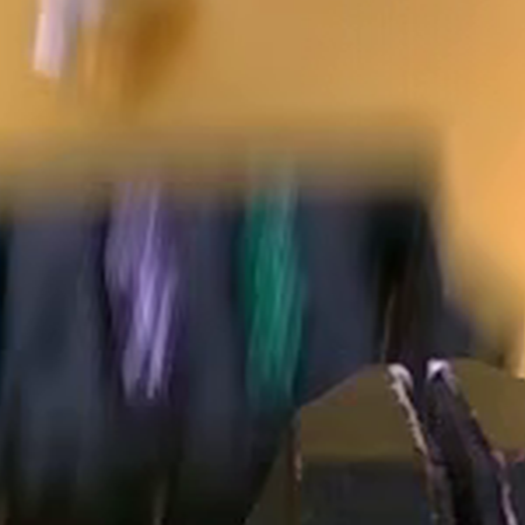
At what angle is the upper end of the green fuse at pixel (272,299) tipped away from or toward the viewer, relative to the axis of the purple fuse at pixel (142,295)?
0 deg
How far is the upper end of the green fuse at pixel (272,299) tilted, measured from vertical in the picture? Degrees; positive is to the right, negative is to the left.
-2
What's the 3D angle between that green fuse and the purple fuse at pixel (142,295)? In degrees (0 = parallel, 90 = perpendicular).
3 deg
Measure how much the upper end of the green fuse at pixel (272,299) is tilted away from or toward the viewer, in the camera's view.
22 deg away from the viewer
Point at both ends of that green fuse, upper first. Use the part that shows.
(268,194) and (276,404)
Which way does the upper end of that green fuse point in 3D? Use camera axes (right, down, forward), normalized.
(-0.03, -0.92, 0.39)
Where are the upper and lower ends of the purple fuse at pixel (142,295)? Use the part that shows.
(137,190) and (147,401)
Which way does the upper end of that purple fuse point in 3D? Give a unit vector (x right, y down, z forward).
(-0.08, -0.92, 0.38)
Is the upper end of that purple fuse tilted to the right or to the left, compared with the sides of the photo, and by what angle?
3 deg to the left
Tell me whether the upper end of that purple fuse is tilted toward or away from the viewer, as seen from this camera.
away from the viewer
